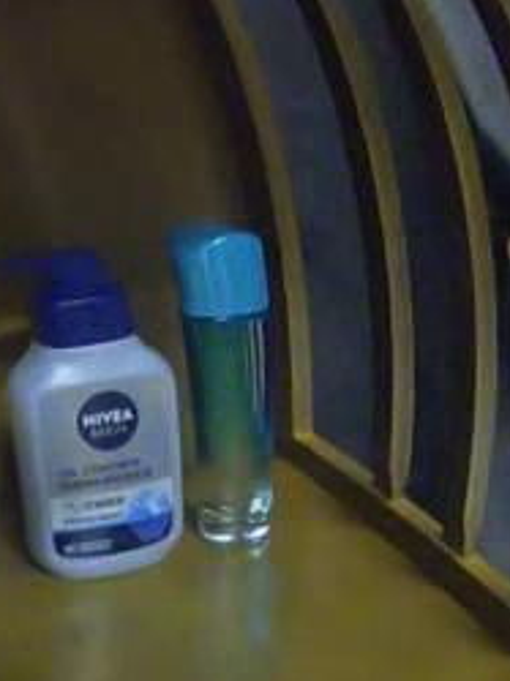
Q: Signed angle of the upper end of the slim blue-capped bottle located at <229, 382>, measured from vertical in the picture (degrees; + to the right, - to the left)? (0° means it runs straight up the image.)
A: -2
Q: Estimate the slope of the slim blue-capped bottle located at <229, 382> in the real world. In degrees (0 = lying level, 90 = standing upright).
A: 87°.
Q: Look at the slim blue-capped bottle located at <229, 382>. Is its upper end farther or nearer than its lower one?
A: Nearer.
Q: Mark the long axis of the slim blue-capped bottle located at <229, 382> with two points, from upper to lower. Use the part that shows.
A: <216, 222> and <225, 544>
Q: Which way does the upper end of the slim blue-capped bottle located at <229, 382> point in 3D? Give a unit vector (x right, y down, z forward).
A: x=0.02, y=-0.93, z=-0.36
